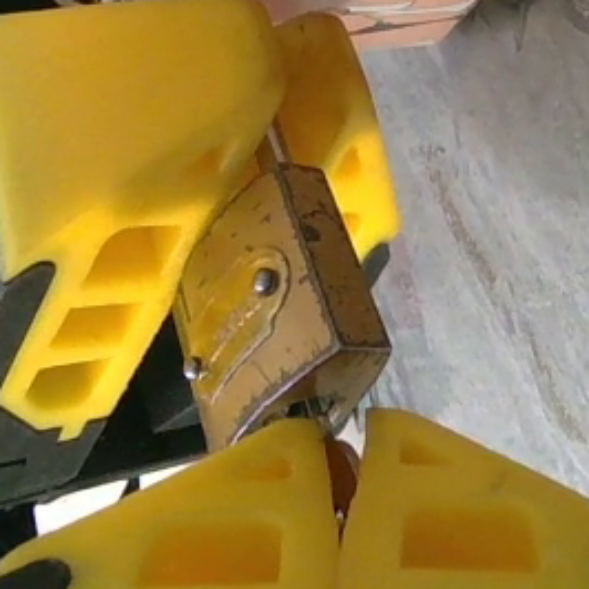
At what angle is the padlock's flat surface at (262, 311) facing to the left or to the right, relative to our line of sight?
to the left by 49 deg
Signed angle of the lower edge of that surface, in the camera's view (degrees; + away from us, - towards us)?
-1
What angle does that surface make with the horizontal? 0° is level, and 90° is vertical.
38 deg
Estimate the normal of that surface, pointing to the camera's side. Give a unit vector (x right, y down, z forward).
[-0.73, -0.02, -0.69]
